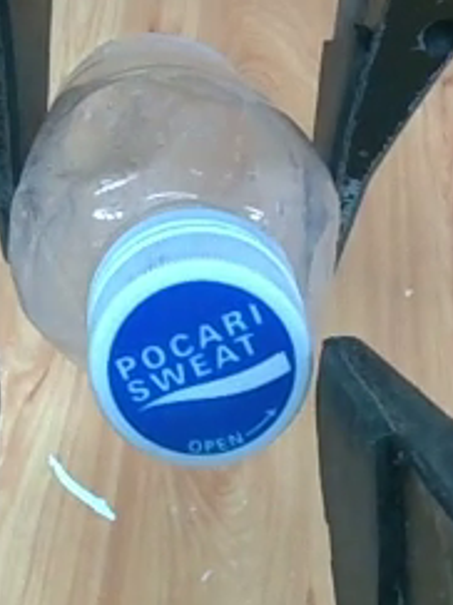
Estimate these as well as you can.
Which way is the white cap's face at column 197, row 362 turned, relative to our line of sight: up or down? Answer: down
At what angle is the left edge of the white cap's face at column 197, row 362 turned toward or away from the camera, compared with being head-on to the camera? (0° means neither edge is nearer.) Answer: 4° toward
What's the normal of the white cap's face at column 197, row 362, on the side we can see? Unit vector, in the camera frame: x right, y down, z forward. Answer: (0.08, 0.33, -0.94)
